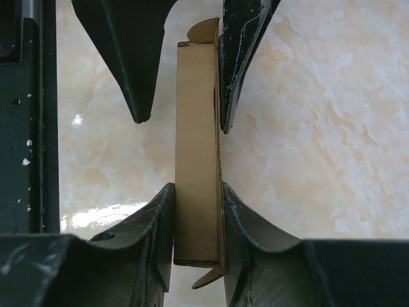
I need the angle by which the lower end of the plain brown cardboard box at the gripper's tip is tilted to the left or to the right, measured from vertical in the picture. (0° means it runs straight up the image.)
1 degree right
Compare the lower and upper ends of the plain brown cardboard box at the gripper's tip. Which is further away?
upper
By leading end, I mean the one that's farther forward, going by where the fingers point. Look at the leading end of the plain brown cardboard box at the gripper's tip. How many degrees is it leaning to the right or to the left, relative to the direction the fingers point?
1 degree left
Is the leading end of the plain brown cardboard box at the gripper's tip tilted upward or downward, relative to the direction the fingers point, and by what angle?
25 degrees up
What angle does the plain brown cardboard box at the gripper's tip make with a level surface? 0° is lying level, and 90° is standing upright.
0 degrees
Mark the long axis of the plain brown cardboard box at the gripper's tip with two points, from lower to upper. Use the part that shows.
column 198, row 288 and column 195, row 17
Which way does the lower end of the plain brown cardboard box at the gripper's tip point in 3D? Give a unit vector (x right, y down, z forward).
(0.02, 0.96, -0.26)
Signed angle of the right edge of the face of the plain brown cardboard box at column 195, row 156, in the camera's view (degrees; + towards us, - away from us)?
7
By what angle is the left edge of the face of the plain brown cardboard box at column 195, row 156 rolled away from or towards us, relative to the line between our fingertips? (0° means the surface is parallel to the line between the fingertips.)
6 degrees away
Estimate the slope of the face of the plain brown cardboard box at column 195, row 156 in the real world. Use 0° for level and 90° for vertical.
13 degrees
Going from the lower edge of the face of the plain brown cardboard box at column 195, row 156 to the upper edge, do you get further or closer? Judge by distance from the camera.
further
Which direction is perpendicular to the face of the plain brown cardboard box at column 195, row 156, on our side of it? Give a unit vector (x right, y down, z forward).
(-0.08, -0.26, -0.96)
